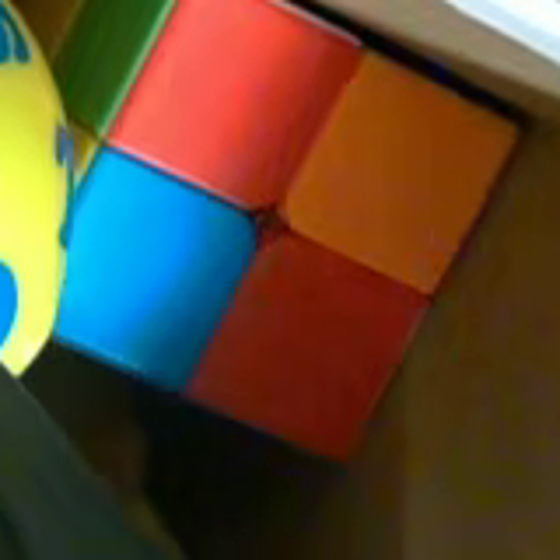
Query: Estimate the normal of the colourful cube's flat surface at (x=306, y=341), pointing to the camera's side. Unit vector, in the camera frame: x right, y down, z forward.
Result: (0.46, 0.36, -0.81)
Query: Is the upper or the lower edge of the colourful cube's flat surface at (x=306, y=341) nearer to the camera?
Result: upper
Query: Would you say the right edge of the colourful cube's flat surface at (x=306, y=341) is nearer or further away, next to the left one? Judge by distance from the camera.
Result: further away
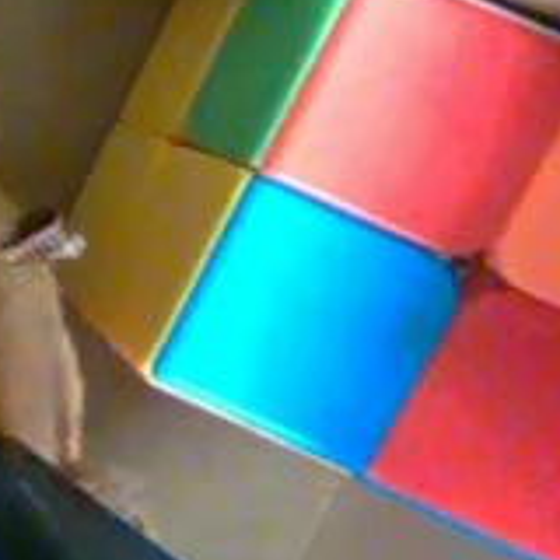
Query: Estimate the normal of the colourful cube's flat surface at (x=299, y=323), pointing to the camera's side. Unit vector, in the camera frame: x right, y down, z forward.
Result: (0.36, 0.22, -0.91)
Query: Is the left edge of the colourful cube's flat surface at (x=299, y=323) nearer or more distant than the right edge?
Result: nearer
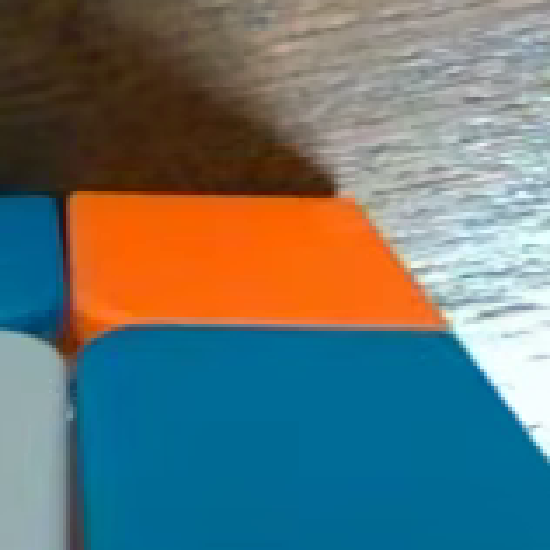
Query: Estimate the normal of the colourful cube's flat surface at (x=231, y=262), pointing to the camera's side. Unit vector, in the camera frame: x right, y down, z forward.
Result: (0.07, -0.91, -0.41)
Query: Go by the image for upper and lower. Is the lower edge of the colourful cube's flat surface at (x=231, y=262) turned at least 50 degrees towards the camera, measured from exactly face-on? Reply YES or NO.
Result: YES
